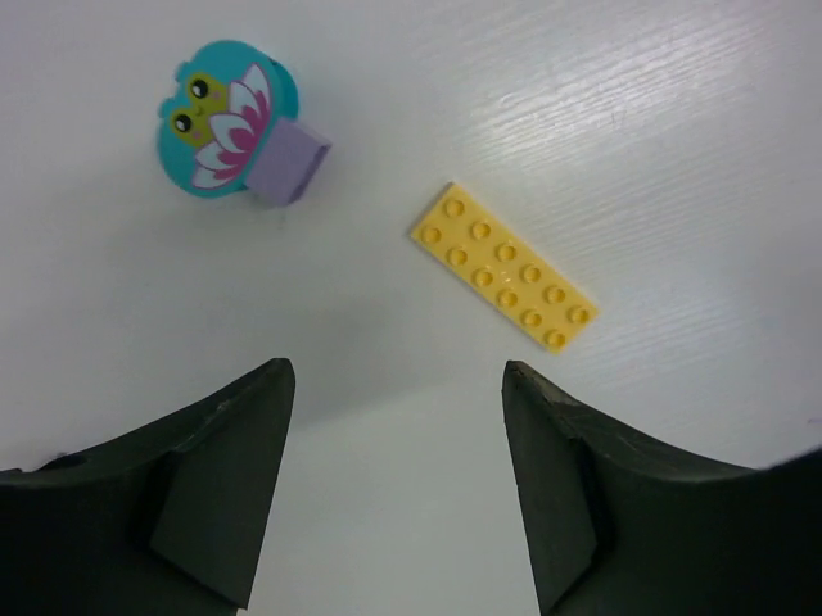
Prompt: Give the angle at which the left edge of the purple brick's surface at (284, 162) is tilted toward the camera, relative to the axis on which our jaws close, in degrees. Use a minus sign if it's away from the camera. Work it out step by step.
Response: Normal (right, down, forward): x=-0.02, y=0.30, z=-0.95
Line between the fingertips: x=1.00, y=-0.01, z=-0.01
Result: -1

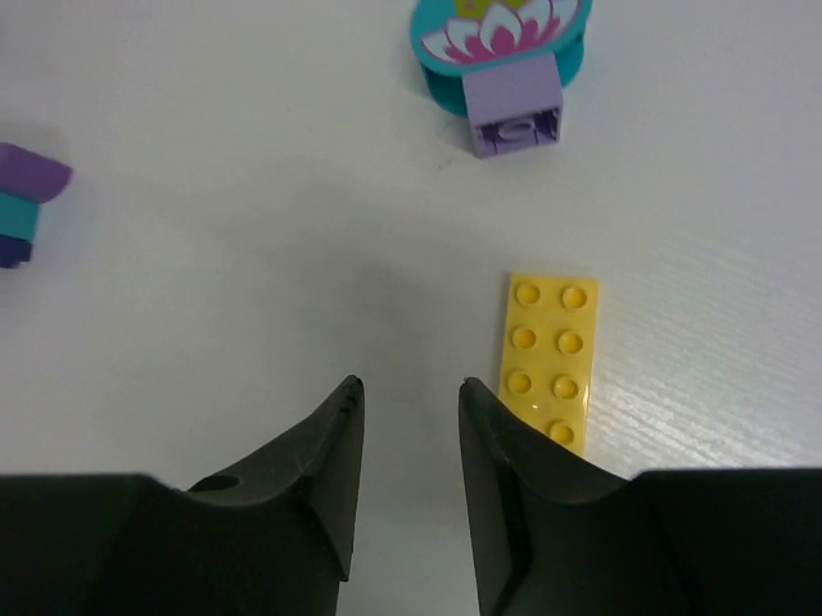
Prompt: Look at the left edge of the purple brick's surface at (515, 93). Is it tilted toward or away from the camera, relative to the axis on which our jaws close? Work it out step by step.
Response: Normal (right, down, forward): x=-0.21, y=-0.08, z=-0.97
Line between the fingertips: x=1.00, y=-0.01, z=-0.01
Result: Away.

